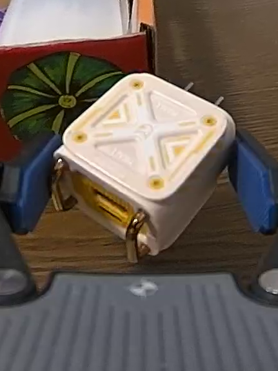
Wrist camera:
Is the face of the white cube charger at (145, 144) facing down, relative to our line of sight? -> No.
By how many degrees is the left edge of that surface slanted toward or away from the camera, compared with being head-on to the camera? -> 2 degrees away from the camera.
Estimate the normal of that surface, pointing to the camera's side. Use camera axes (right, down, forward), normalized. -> x=-0.04, y=-0.56, z=-0.83
